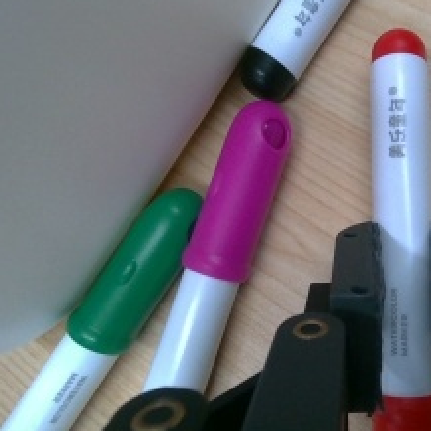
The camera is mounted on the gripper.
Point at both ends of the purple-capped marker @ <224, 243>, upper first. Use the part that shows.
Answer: <272, 103> and <173, 396>
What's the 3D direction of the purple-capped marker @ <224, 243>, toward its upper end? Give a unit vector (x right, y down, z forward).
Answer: [0.31, -0.95, -0.06]
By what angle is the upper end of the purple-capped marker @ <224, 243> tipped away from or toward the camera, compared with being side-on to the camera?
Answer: 7 degrees toward.
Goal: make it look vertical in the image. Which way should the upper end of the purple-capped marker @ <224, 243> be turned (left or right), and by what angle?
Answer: Turn it 19 degrees left.
